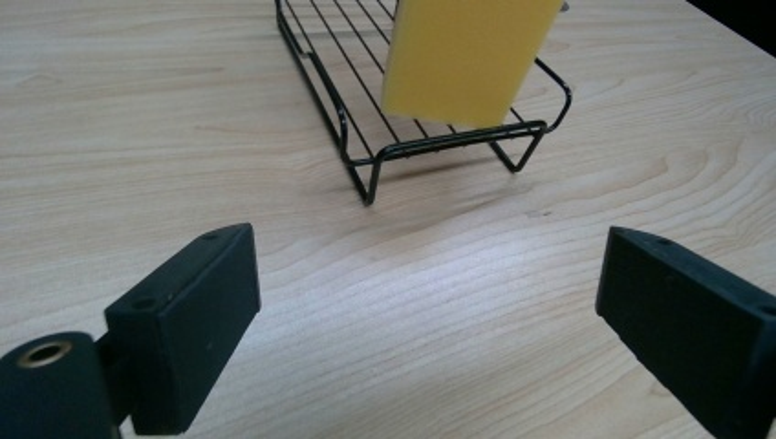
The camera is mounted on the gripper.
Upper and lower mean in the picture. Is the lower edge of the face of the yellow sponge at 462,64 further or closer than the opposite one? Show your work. Normal (right, down, forward): [-0.02, 0.76, -0.65]
Result: Further.
